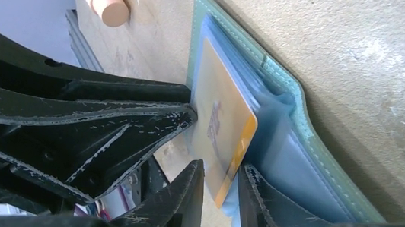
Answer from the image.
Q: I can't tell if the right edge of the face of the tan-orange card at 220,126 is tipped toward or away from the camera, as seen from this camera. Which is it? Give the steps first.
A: Normal (right, down, forward): (-0.91, 0.20, -0.35)
Result: Toward the camera
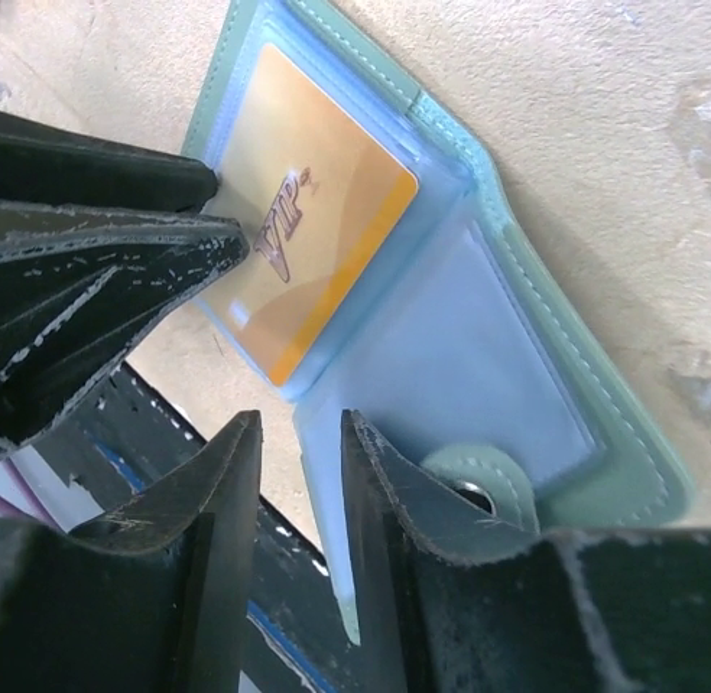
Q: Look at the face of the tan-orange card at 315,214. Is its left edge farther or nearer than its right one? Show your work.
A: Normal (right, down, forward): (-0.54, 0.32, -0.78)
Result: Farther
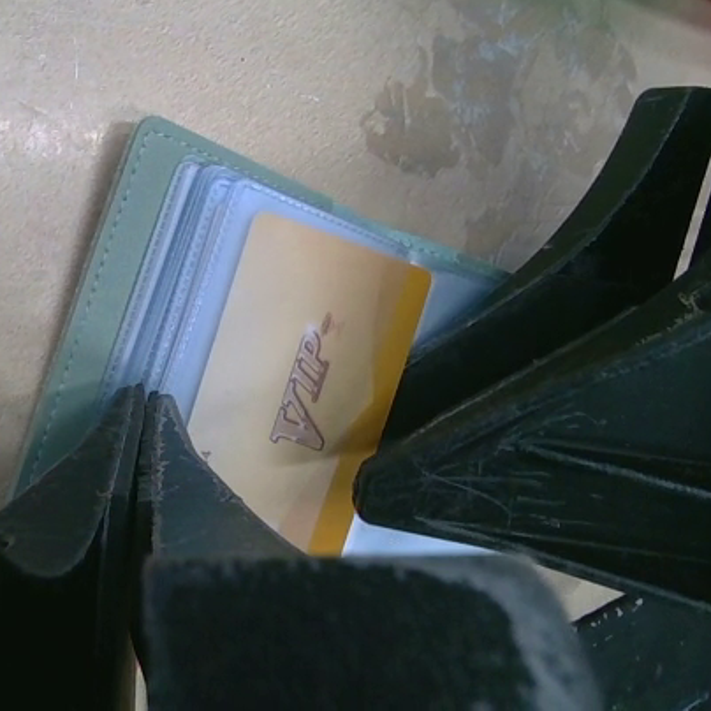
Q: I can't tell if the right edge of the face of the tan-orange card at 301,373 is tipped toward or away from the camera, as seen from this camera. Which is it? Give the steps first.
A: Normal (right, down, forward): (0.51, 0.22, -0.83)
Result: Away from the camera
